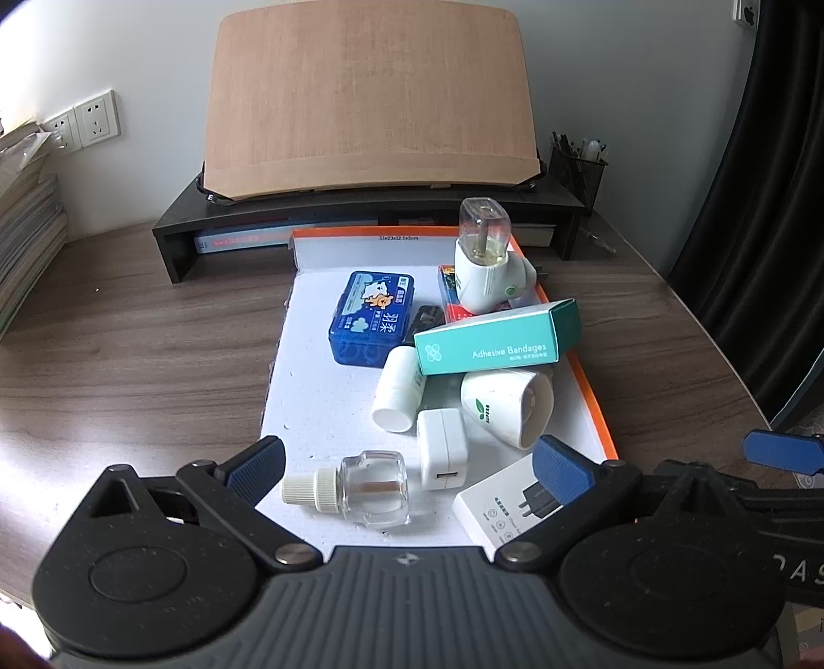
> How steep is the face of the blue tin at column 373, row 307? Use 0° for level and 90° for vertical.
1 degree.
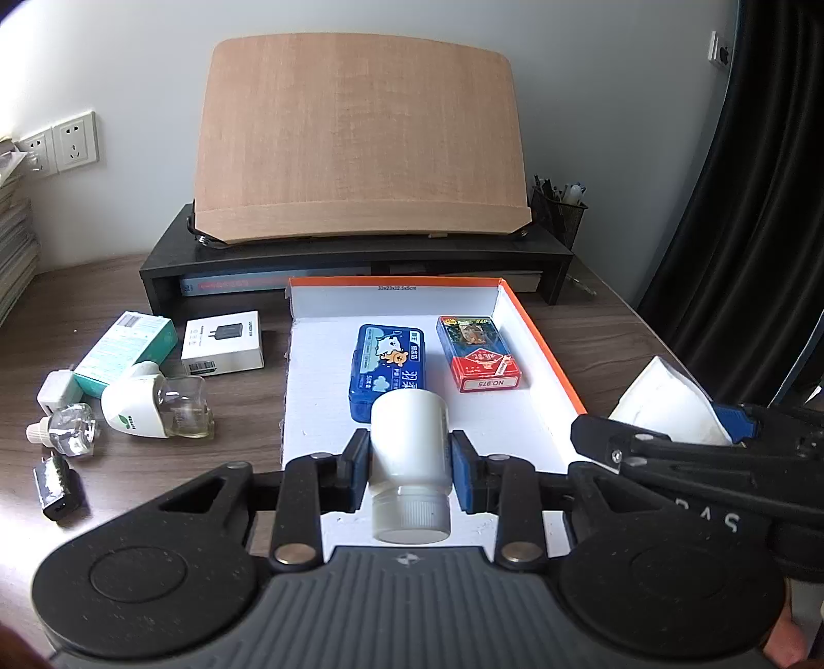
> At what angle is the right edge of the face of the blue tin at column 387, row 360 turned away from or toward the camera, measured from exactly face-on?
Away by 5 degrees.
